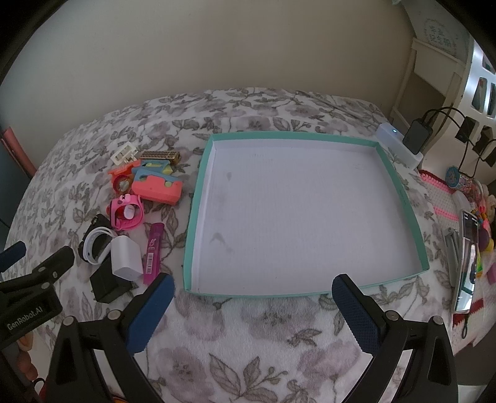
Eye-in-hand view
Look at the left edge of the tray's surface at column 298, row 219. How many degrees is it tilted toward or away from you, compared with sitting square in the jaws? away by 3 degrees
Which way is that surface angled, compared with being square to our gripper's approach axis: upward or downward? up
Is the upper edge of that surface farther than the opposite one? yes
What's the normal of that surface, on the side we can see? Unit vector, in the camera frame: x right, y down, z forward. x=-0.06, y=-0.55, z=-0.83
